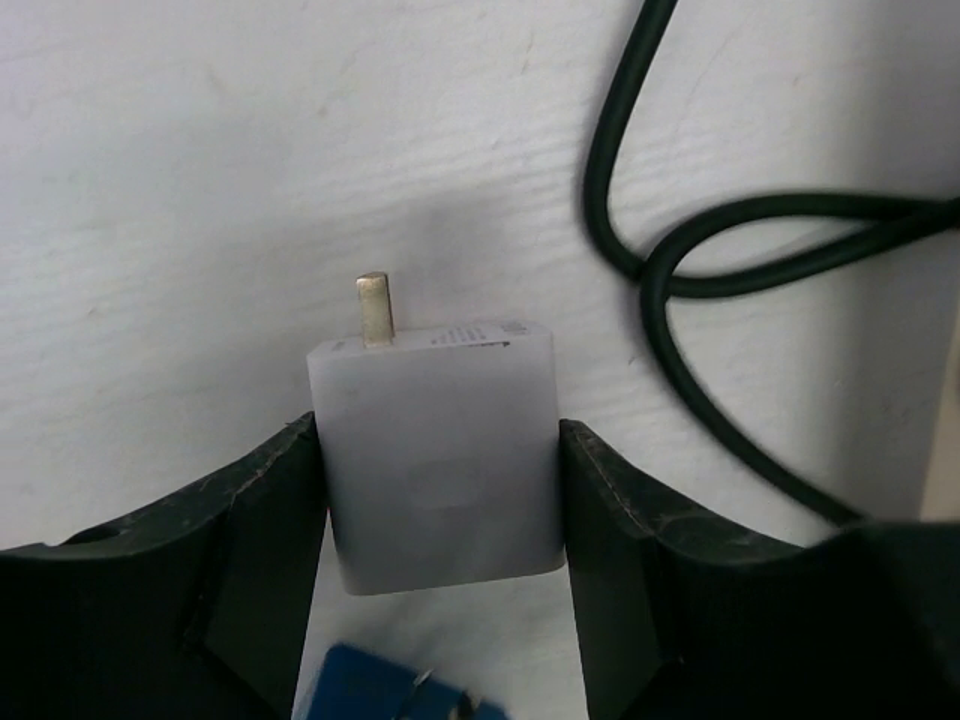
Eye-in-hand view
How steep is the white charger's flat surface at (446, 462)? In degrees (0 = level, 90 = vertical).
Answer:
3°.
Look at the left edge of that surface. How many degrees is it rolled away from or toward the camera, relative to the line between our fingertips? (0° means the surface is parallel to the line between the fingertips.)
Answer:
4° toward.
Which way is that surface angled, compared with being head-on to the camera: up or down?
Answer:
Down.
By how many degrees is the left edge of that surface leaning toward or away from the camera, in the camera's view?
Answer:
1° toward.
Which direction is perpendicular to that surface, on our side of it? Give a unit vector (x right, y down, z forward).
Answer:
[0.08, 0.14, -0.99]
